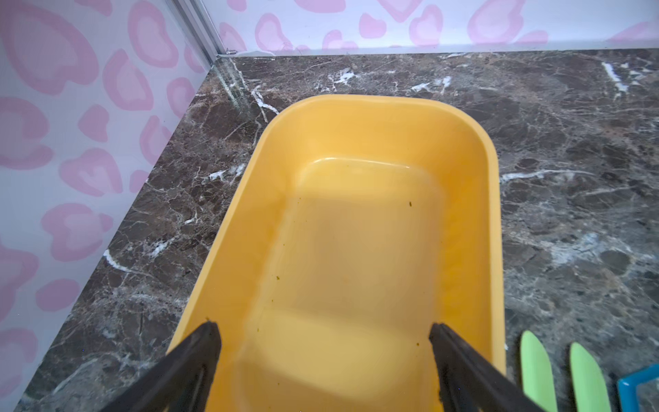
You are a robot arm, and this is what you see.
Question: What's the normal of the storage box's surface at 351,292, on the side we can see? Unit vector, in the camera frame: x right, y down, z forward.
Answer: x=-0.14, y=-0.43, z=-0.89

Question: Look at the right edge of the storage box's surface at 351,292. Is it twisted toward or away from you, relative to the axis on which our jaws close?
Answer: toward

